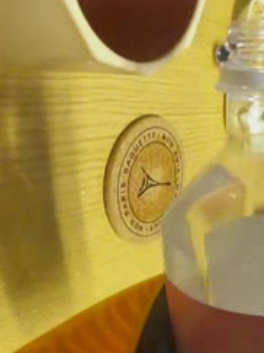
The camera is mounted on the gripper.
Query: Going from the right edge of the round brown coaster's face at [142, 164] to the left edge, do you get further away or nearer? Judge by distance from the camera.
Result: nearer
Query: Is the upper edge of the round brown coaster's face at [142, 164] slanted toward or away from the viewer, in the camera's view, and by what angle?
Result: 5 degrees toward
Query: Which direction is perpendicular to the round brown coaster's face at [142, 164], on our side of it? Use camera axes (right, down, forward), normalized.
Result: x=0.78, y=0.07, z=-0.63
